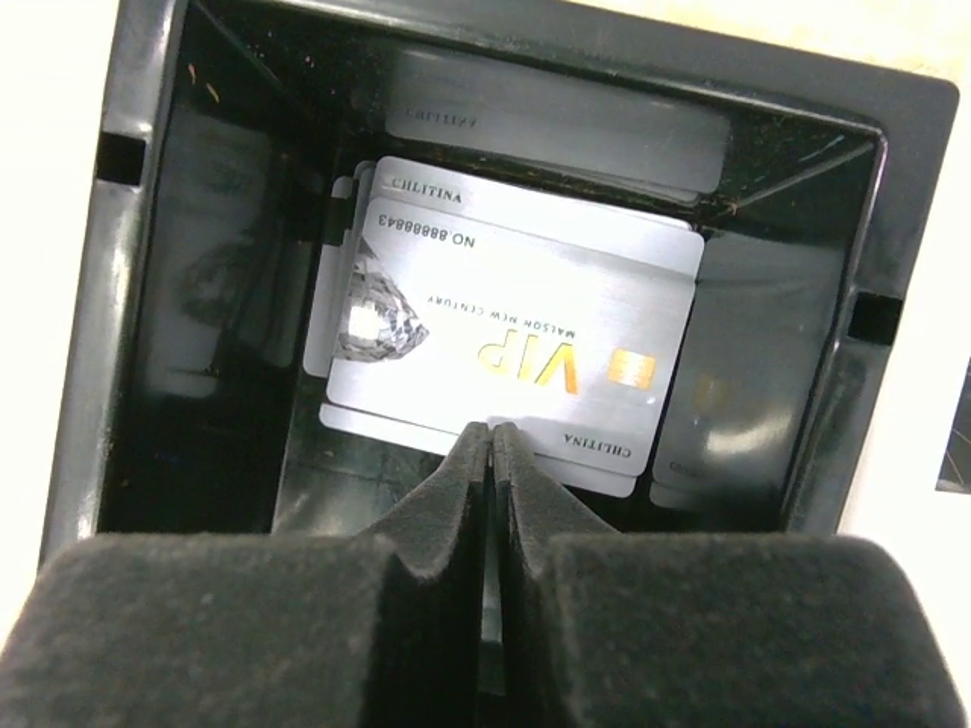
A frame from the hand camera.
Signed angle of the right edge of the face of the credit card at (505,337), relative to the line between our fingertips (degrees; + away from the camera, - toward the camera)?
0
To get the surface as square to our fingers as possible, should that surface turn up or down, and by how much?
Turn it 44 deg down
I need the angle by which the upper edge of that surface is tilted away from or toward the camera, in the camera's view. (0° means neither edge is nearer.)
4 deg toward
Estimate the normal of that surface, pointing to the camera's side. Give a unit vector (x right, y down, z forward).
(-0.03, 0.11, -0.99)
